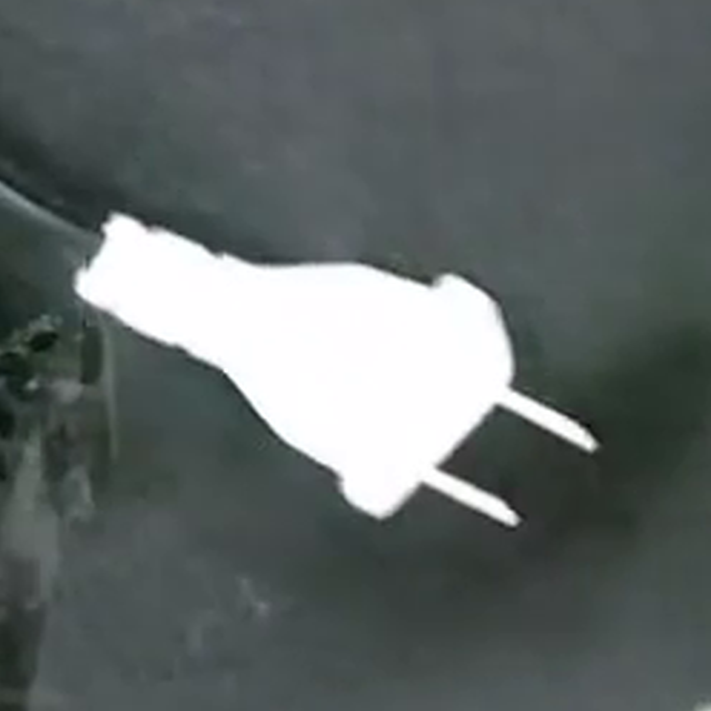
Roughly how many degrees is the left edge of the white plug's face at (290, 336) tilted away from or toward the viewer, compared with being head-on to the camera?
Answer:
Toward the viewer by 2°
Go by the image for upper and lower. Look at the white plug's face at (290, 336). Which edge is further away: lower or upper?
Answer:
The lower edge
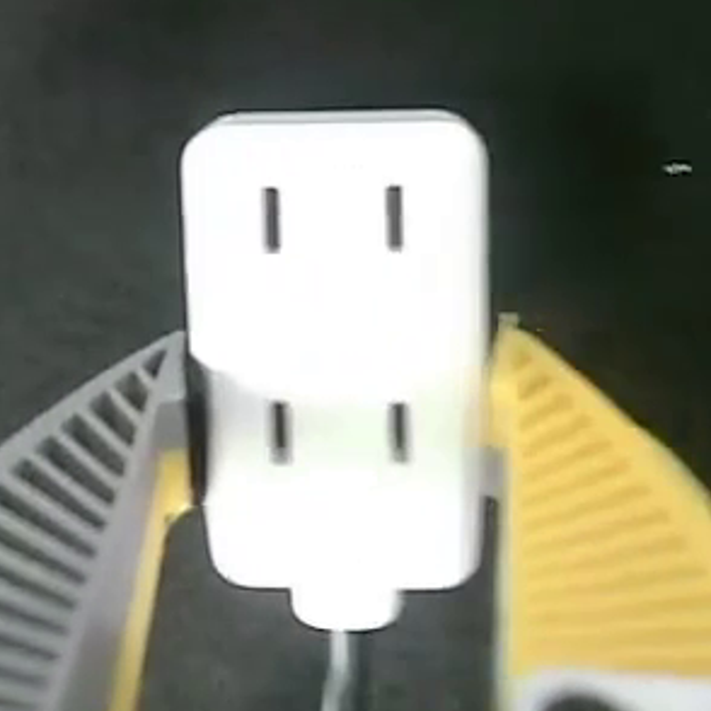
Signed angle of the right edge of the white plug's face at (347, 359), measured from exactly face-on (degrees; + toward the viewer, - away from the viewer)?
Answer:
1
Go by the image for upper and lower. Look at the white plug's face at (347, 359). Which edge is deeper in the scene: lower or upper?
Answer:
The lower edge
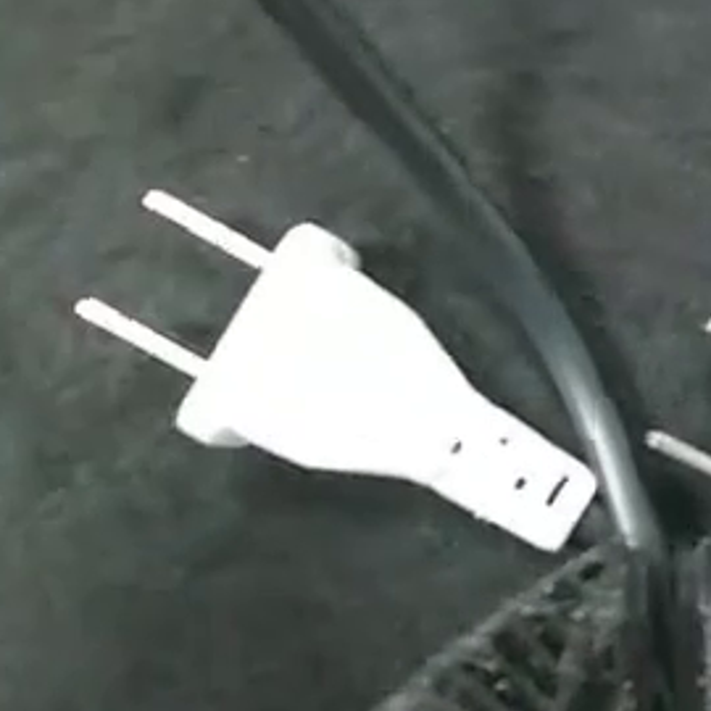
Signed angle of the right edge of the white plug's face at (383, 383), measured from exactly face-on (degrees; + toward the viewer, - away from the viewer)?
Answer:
4
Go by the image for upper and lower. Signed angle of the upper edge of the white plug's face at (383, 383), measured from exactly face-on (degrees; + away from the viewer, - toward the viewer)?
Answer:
5
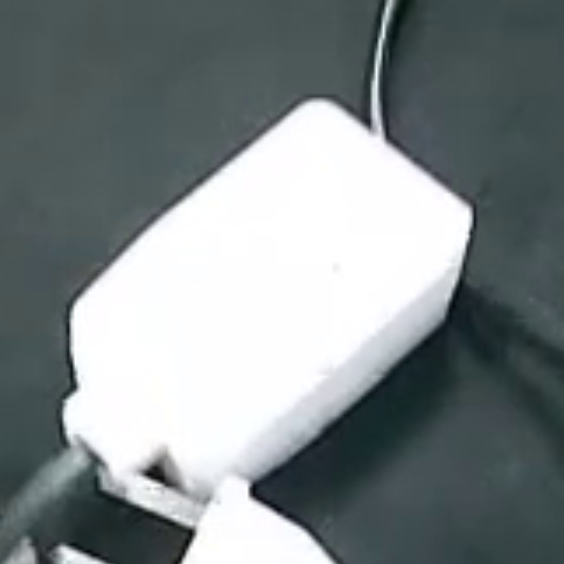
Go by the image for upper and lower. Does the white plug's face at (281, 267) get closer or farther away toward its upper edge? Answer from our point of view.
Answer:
Farther away
